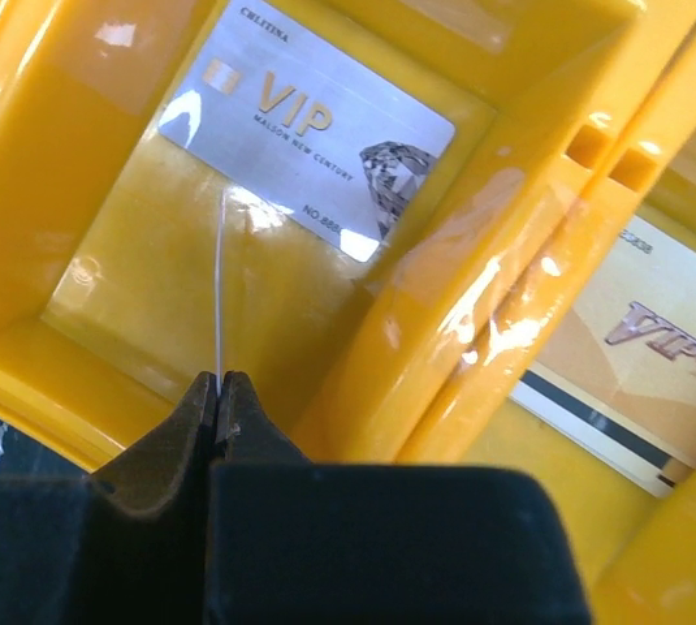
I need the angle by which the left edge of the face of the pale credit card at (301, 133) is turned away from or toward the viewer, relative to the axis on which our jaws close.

7 deg away from the viewer.

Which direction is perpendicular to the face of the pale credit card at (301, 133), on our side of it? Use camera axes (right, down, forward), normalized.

(0.06, 0.13, -0.99)

